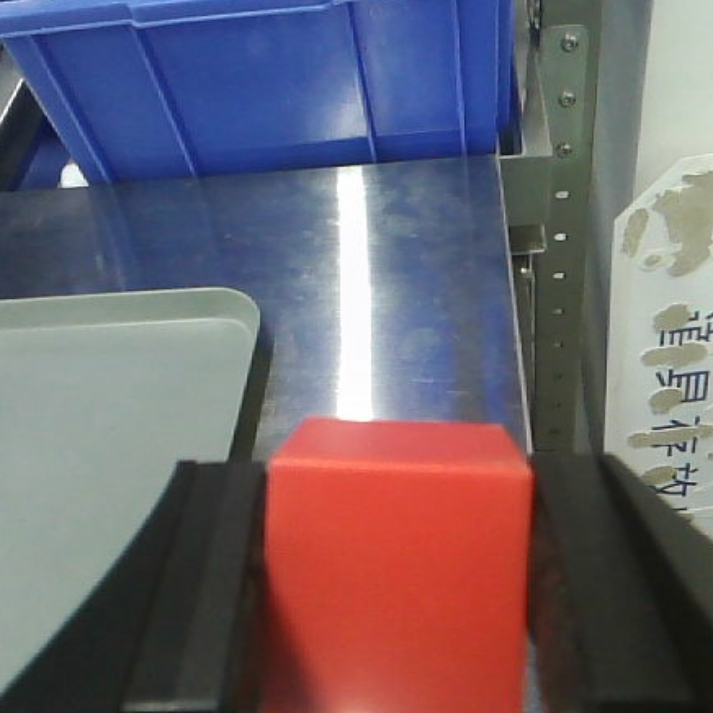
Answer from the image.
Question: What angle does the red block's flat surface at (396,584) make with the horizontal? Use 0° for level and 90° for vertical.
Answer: 56 deg

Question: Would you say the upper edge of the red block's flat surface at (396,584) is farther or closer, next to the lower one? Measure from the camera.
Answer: Closer

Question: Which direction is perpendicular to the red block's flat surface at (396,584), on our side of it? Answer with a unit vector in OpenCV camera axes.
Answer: (-0.02, 0.19, -0.98)

